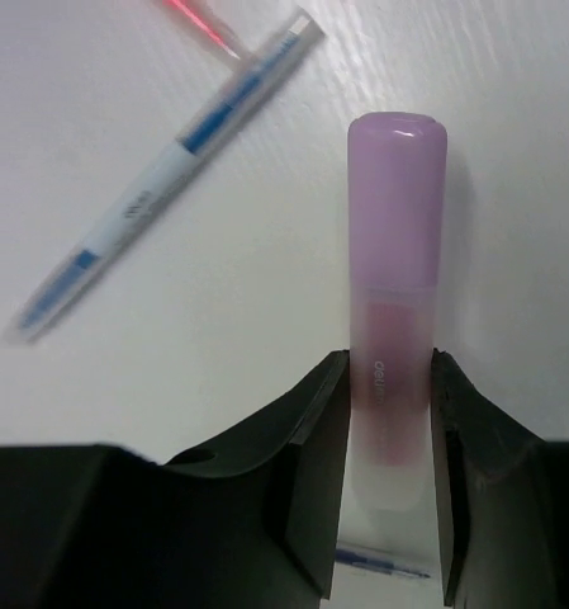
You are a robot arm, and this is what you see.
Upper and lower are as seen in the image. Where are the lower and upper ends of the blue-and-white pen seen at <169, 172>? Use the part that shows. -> <11, 339> and <313, 20>
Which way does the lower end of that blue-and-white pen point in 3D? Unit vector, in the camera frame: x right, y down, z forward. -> [-0.68, 0.61, 0.42]
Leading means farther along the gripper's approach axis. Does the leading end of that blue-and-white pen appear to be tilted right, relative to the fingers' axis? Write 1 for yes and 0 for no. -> 1
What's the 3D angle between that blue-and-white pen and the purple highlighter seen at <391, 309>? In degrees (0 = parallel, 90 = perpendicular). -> 47°
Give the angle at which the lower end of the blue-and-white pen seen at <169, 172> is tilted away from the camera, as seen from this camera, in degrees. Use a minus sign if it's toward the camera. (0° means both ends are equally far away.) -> 26
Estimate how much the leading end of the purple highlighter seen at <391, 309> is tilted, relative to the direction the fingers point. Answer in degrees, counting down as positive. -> -63
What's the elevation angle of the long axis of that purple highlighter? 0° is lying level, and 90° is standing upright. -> 4°
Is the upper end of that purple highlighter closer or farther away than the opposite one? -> closer
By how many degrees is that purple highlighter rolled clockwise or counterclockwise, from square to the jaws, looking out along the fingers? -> 3° clockwise
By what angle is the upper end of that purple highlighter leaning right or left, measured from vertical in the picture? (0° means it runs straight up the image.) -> 1° right
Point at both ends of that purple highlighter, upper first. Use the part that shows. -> <396, 113> and <387, 508>
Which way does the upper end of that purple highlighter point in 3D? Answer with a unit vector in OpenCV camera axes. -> [-0.06, -0.92, -0.38]
